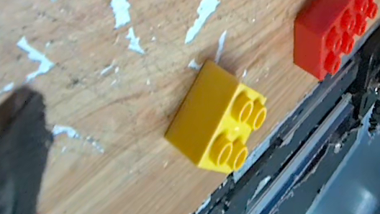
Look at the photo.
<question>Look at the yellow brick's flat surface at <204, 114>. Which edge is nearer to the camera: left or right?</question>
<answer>right</answer>
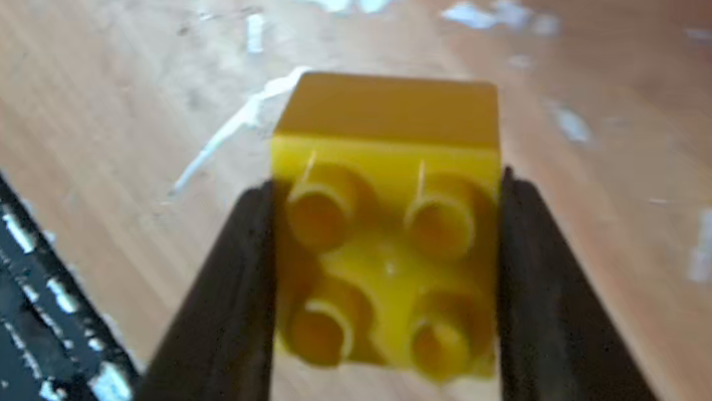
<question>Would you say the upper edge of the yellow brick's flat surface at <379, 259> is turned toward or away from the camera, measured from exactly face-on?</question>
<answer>toward</answer>
